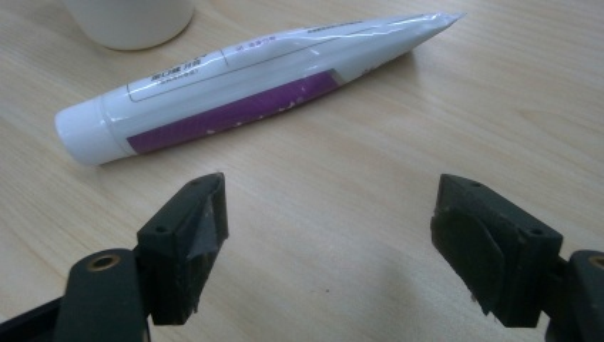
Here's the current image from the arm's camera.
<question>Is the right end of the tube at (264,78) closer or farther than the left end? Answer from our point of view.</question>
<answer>Farther</answer>
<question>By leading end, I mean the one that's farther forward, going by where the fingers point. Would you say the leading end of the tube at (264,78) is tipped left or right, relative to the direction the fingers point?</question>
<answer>Right</answer>
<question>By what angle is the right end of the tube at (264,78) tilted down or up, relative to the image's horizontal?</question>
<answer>Up by 18°</answer>
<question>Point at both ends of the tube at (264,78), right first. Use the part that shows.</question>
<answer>(459,14) and (65,144)</answer>
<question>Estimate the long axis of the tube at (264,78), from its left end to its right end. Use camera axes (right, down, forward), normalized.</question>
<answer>(0.91, -0.36, 0.18)</answer>
